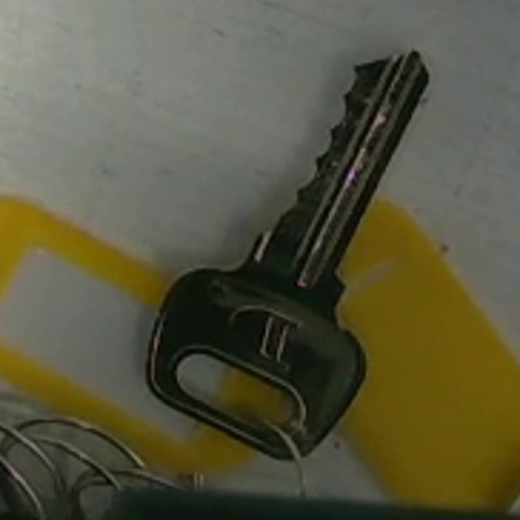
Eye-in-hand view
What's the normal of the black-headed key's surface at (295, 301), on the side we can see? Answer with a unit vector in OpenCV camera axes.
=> (-0.03, 0.46, -0.89)
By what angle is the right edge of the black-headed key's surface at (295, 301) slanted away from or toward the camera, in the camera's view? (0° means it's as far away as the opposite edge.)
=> 0°
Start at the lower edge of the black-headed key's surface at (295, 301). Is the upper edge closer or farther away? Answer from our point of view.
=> closer
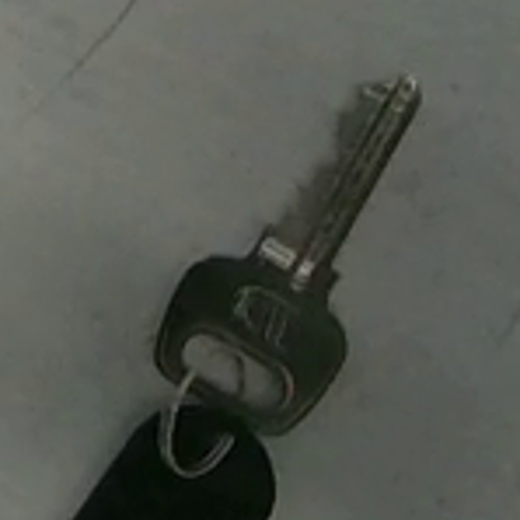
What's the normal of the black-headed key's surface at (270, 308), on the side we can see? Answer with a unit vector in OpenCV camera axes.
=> (-0.01, 0.25, -0.97)
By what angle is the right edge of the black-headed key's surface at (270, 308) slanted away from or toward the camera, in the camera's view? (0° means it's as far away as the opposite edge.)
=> 0°
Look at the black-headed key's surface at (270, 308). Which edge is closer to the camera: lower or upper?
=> upper
